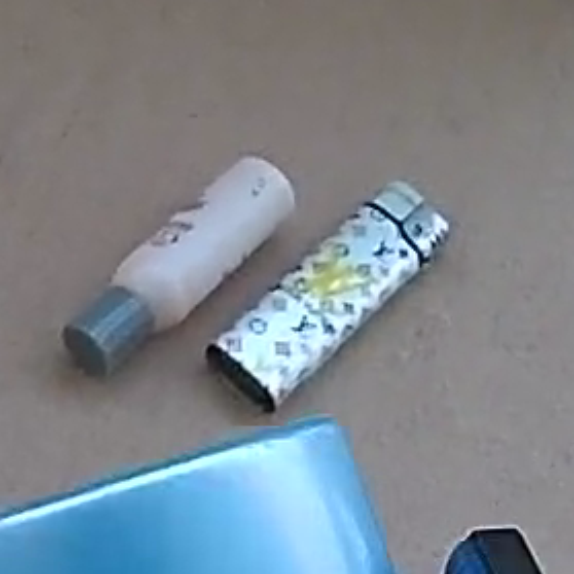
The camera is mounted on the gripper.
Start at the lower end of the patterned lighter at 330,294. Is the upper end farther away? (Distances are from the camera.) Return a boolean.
true
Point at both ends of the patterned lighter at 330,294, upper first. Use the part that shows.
425,198 and 235,389
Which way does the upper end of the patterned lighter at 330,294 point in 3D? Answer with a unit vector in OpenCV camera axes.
(0.58, -0.56, 0.59)
